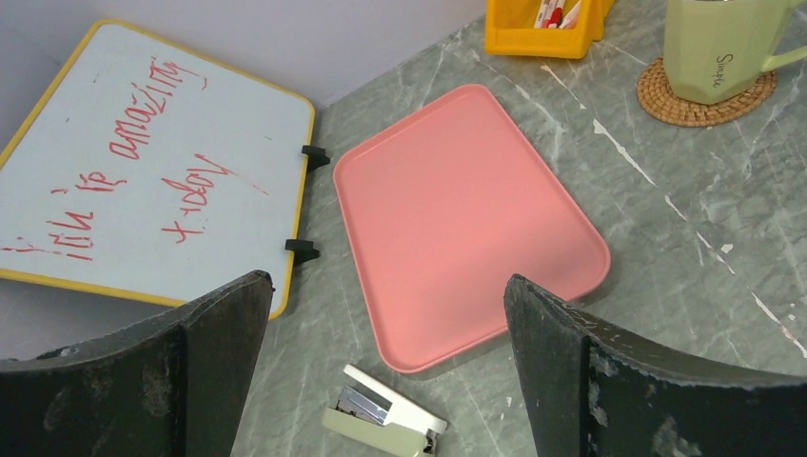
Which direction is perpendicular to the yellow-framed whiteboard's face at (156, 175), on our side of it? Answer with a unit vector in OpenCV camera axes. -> x=0.52, y=-0.48, z=-0.71
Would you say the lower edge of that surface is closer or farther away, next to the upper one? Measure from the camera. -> Closer.
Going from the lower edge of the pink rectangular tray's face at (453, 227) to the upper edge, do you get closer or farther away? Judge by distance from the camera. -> Farther away.
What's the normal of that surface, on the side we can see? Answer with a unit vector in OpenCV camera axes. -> x=-0.41, y=-0.49, z=-0.77
